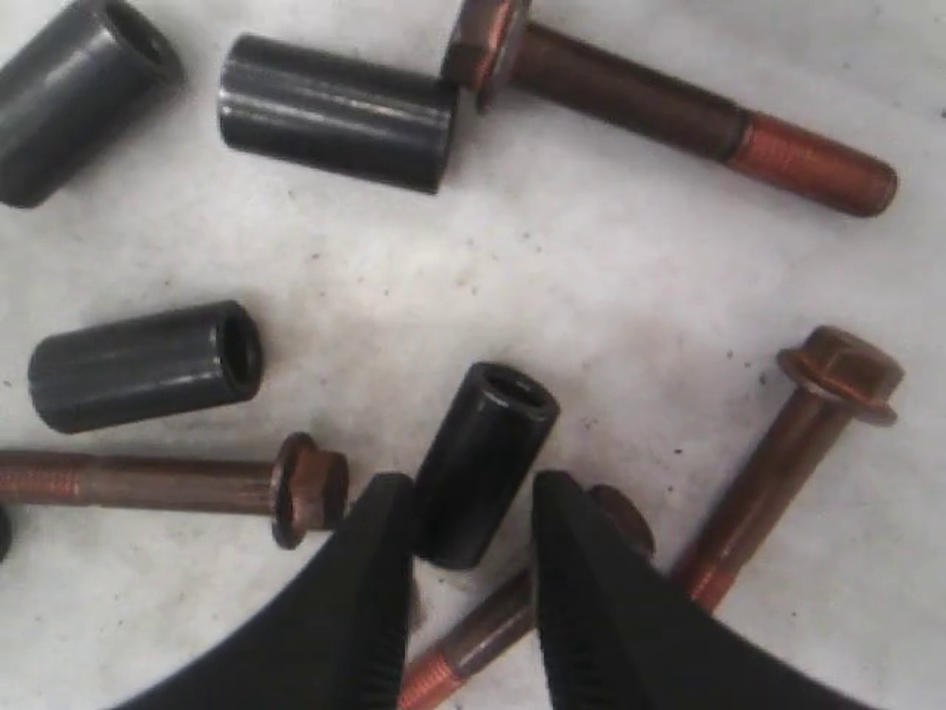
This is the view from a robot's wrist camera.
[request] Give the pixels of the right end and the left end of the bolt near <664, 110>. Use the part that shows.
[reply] <893, 196> and <454, 29>
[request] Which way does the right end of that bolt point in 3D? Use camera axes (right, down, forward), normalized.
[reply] x=0.94, y=0.29, z=0.16
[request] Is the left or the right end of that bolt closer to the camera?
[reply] Left.
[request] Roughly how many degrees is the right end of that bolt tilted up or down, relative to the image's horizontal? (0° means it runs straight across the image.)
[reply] Down by 21 deg.
